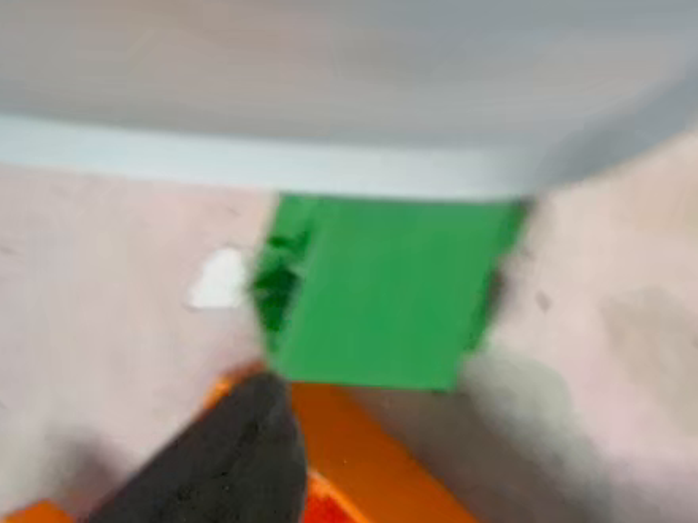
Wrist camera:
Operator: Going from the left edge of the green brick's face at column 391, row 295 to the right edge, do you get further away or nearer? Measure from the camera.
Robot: Further away.
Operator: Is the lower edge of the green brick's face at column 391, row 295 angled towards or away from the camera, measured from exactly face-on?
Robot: Away.
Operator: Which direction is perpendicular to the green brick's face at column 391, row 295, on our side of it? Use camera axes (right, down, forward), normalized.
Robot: (0.24, 0.35, -0.90)
